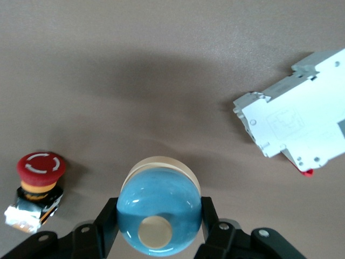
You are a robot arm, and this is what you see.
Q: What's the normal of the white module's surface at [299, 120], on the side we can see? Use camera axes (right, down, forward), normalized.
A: (-0.10, 0.28, -0.95)
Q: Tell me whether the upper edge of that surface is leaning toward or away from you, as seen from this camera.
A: Toward
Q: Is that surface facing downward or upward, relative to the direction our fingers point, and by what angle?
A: 10 degrees down
